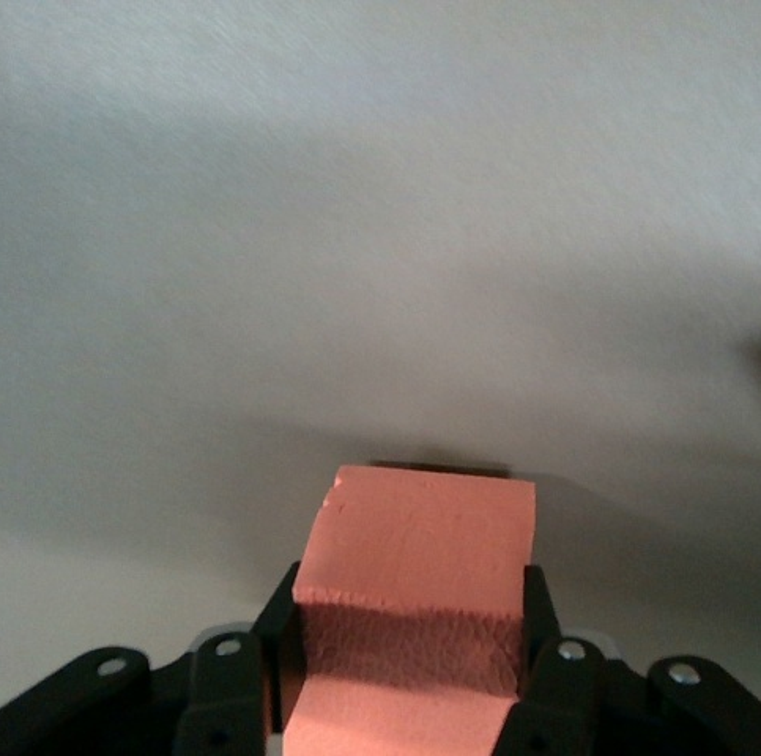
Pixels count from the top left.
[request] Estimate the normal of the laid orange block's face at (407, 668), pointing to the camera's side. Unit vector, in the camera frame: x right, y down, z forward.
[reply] x=-0.18, y=0.30, z=-0.93
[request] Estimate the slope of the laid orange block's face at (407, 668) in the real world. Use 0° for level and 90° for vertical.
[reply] 1°
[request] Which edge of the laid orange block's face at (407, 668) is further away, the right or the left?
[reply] The left edge
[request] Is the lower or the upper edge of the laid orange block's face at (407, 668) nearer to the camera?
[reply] The upper edge
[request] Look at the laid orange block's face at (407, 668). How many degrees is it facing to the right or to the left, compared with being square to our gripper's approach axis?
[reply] To the left by 4°
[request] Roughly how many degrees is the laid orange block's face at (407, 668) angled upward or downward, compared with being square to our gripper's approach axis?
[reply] Downward by 13°
